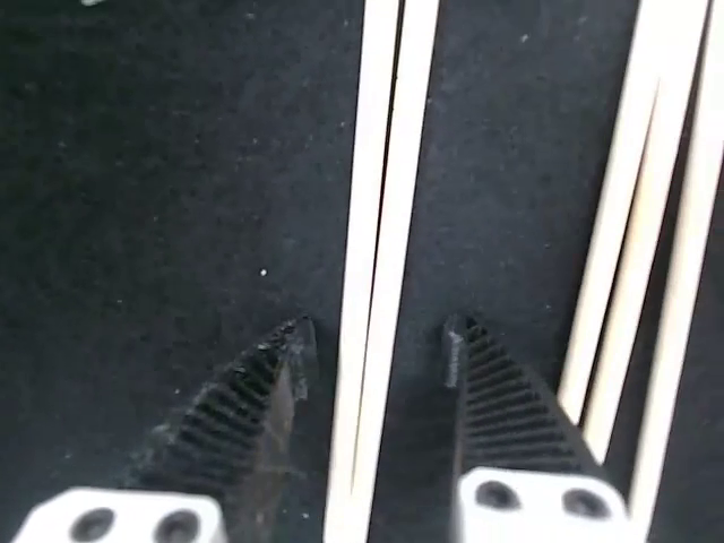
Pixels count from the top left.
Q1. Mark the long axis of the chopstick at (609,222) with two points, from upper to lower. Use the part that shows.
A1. (655,0) and (566,421)

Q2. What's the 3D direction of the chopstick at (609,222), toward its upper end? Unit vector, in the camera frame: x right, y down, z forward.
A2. (0.04, -0.93, -0.36)

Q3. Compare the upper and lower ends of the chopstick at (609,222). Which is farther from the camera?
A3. Lower

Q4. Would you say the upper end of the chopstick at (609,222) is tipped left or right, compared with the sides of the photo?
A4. Right

